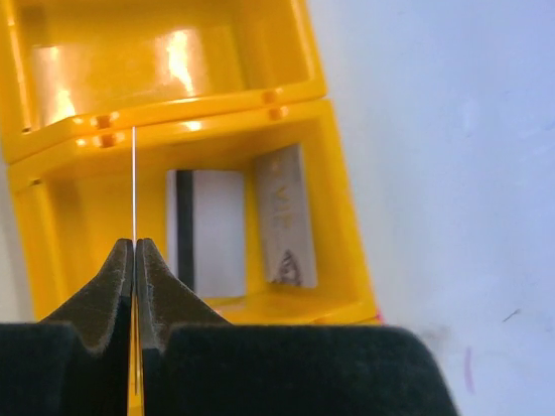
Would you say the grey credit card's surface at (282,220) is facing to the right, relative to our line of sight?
no
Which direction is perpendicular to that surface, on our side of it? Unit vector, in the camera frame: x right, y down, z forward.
[-0.82, 0.08, -0.57]
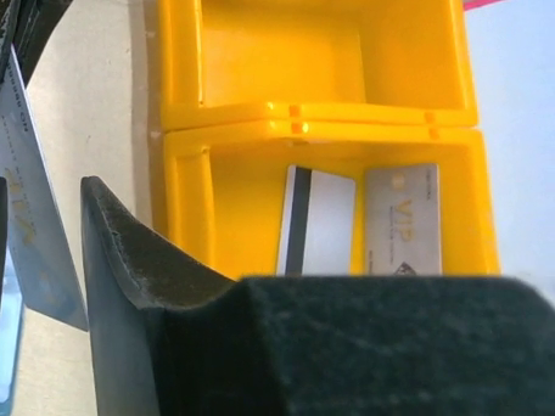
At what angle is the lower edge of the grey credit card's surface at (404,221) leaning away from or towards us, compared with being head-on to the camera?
4 deg towards
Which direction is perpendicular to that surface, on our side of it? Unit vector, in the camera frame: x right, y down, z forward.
[-0.76, -0.08, -0.65]
